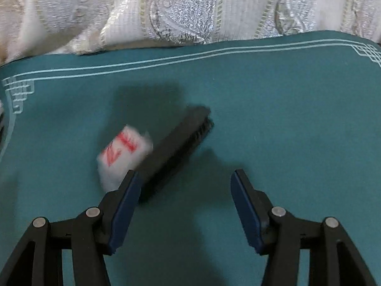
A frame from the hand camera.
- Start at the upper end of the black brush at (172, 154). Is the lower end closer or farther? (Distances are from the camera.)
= closer
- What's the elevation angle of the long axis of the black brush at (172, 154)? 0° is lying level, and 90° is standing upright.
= 2°
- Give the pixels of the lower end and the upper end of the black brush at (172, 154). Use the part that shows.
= (134, 197) and (209, 109)
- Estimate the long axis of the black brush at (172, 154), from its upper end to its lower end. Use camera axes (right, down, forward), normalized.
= x=-0.61, y=0.74, z=-0.28
